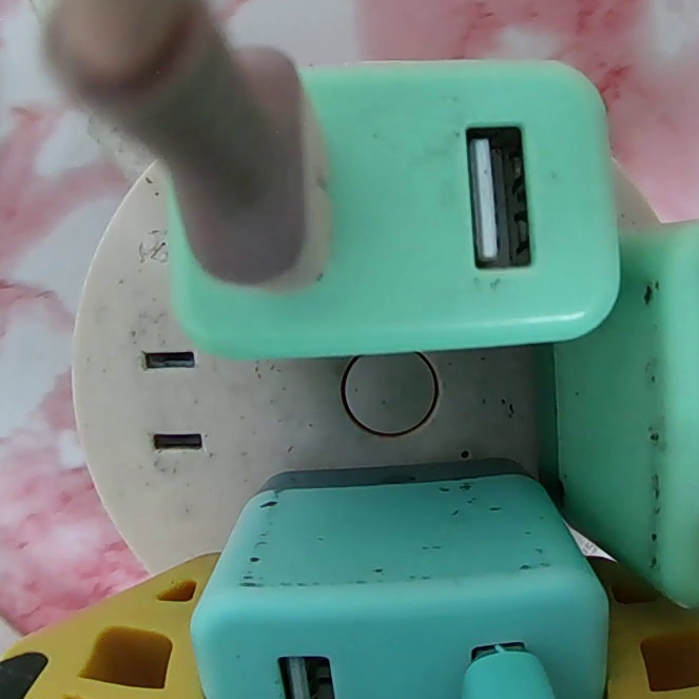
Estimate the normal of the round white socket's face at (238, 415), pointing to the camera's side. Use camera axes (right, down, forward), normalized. x=-0.05, y=0.16, z=-0.99
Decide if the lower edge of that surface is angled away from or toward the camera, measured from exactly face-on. Away.
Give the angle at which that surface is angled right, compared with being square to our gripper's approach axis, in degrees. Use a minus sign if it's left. -2
